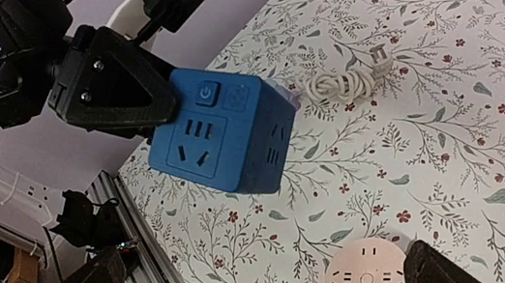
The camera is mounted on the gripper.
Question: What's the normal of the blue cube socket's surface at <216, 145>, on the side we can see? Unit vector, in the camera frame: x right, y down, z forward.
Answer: (-0.37, -0.12, -0.92)

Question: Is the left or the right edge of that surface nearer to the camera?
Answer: right

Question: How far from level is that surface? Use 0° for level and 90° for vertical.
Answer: 26°

